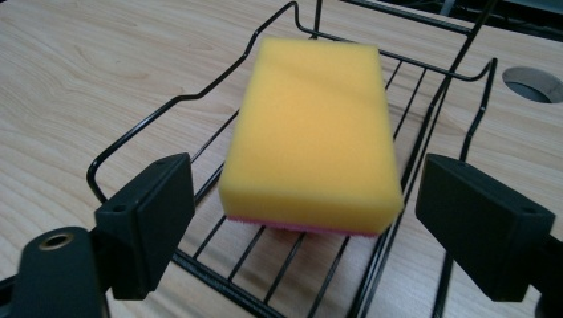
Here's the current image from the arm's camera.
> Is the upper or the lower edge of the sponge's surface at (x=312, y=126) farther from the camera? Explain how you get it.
Normal (right, down, forward): x=-0.01, y=-0.59, z=-0.81
Result: the upper edge
